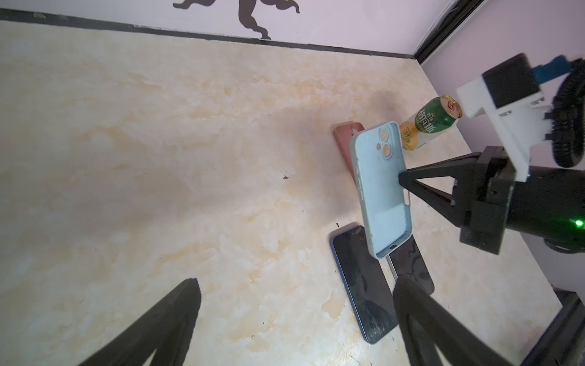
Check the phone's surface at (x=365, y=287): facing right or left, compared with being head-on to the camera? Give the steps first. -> Normal (right, down, forward): x=0.33, y=-0.33, z=-0.88
Result: right
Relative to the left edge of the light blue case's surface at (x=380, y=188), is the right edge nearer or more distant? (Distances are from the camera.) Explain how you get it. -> Normal (right, down, forward): x=0.45, y=0.09, z=-0.89
Result: more distant
